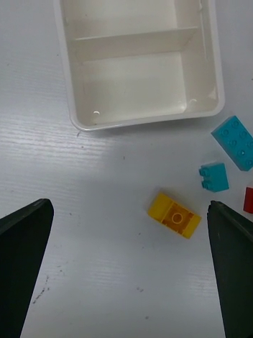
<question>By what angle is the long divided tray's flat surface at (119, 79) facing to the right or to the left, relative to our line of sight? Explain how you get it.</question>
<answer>Normal (right, down, forward): x=0.04, y=0.06, z=-1.00
Result: to the right by 1 deg</answer>
